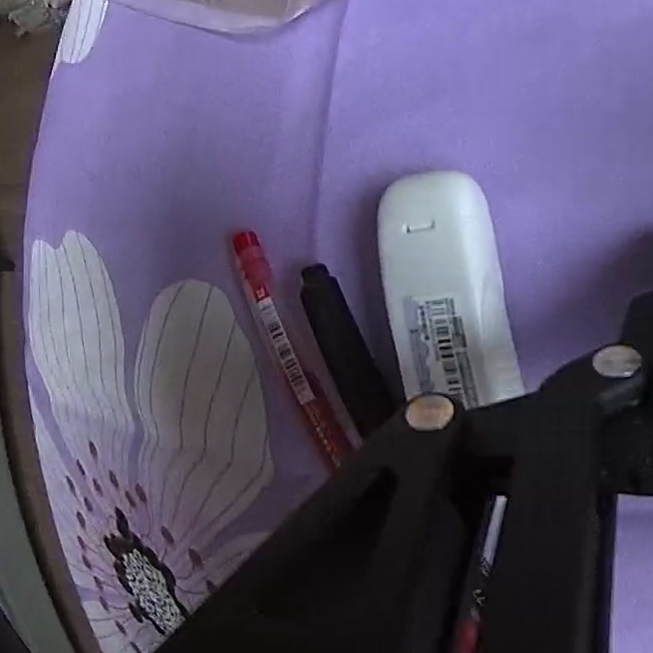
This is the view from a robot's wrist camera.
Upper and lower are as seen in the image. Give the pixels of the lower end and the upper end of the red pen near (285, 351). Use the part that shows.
(345, 466) and (238, 230)
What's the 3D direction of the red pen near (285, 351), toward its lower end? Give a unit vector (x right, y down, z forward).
(0.40, 0.86, -0.31)
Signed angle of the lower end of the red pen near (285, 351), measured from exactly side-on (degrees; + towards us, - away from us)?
18
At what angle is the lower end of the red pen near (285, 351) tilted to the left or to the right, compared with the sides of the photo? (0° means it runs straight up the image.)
Right by 24 deg.
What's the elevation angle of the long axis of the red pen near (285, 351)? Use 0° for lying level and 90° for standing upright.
0 deg.
